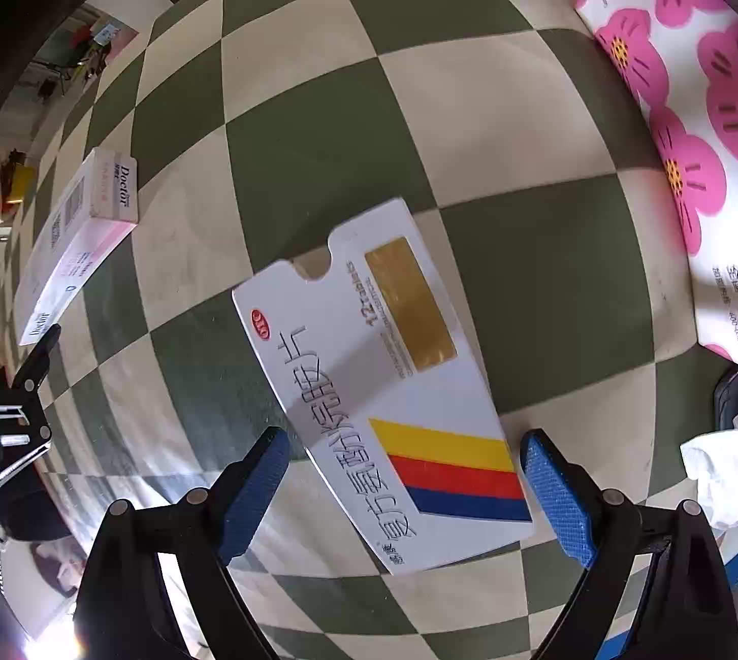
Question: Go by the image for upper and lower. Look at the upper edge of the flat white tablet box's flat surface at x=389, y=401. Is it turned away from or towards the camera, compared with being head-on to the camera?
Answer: towards

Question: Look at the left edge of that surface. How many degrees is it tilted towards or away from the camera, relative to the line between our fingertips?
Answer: 3 degrees away

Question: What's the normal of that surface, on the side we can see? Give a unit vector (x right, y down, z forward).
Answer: x=-0.17, y=0.10, z=-0.98

